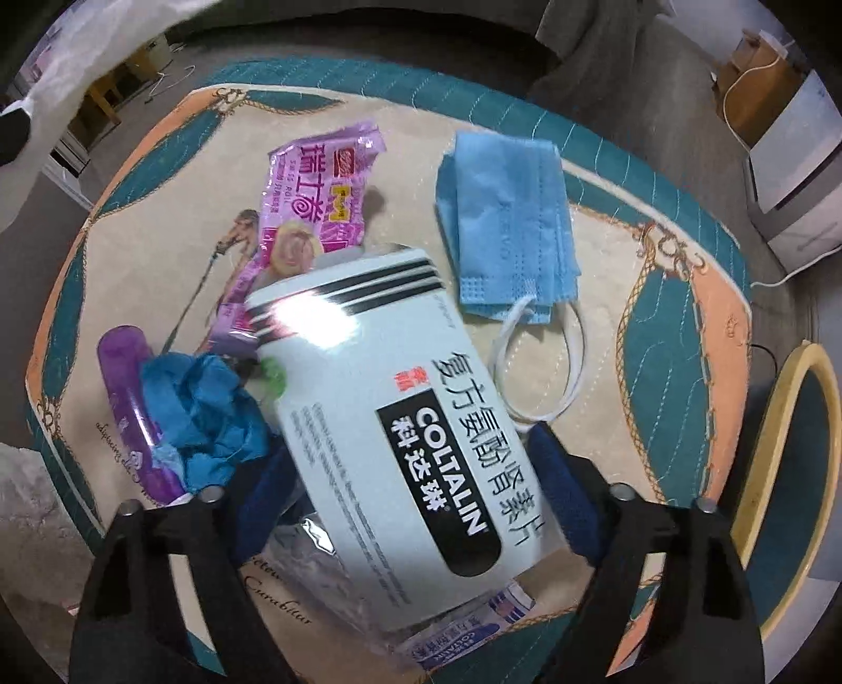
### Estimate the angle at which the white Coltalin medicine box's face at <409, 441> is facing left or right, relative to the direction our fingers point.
right by 13 degrees

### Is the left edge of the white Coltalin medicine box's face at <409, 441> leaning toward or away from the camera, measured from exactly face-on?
toward

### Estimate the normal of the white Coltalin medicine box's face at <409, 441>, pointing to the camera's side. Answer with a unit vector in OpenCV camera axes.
[0.20, -0.36, -0.91]

